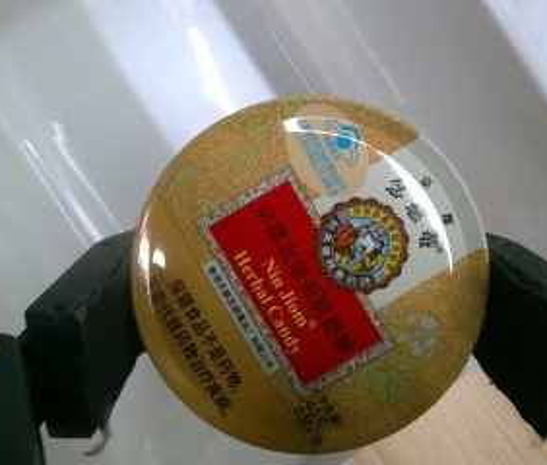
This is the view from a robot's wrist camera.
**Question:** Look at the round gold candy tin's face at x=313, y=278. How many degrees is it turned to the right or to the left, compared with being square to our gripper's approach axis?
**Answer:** 0°

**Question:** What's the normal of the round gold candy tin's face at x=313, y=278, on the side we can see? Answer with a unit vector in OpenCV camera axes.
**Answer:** (0.02, 0.03, -1.00)

